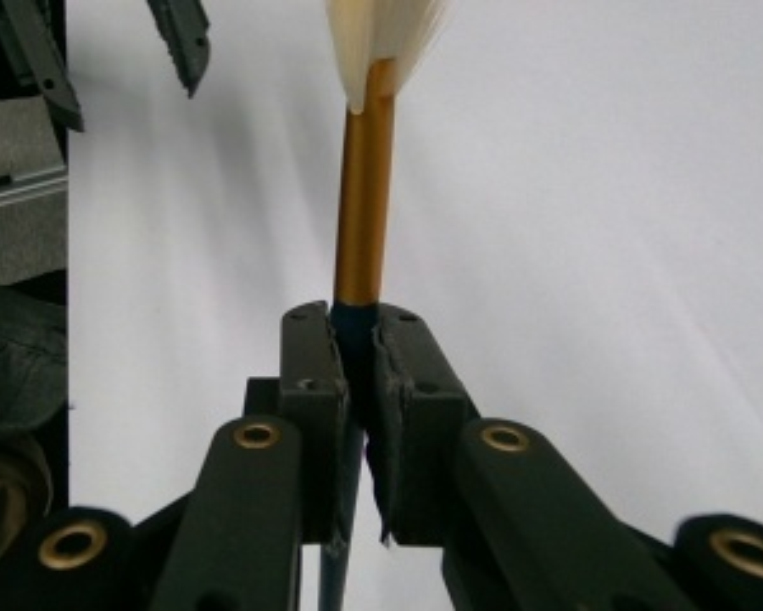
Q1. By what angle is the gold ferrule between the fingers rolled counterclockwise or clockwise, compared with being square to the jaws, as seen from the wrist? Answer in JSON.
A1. {"direction": "CW", "degrees": 2}

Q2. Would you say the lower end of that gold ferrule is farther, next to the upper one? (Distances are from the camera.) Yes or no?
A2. Yes.

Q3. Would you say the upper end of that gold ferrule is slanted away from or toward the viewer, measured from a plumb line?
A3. Away.

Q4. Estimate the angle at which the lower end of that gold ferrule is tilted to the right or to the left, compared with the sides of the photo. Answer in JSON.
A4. {"direction": "left", "degrees": 5}

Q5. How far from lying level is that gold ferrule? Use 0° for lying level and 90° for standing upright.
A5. 53 degrees.

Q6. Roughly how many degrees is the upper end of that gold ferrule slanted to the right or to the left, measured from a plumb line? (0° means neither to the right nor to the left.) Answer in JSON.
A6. {"direction": "right", "degrees": 9}

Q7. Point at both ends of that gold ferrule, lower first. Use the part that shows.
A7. (356, 305) and (379, 59)

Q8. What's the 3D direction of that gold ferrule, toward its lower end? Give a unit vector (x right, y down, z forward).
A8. x=-0.10, y=0.92, z=0.37

